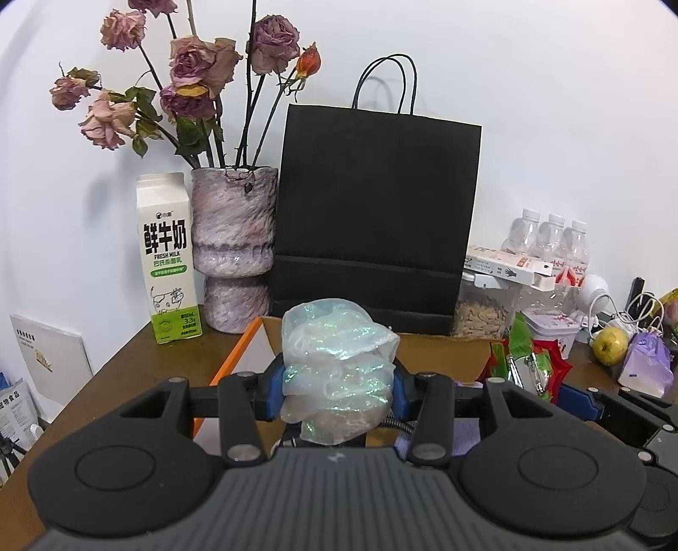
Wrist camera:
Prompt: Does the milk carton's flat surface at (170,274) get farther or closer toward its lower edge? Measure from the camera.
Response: Farther.

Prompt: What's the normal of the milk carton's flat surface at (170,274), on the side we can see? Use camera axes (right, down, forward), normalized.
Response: x=0.59, y=0.29, z=-0.75

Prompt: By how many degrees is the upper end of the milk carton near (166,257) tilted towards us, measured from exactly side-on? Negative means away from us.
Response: 14

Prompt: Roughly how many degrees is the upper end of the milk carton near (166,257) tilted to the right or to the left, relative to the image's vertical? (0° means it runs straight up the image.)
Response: To the left by 5 deg.

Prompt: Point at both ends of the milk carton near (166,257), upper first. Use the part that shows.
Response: (163,173) and (177,340)

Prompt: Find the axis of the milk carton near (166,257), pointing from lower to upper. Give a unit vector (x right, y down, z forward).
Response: x=0.05, y=-0.96, z=-0.29

